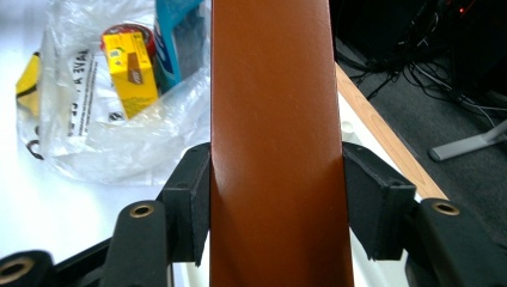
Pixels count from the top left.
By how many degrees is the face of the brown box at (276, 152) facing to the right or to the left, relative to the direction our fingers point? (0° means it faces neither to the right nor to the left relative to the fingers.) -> 2 degrees to the right
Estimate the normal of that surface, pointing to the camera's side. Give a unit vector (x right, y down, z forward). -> x=0.04, y=-0.16, z=-0.99
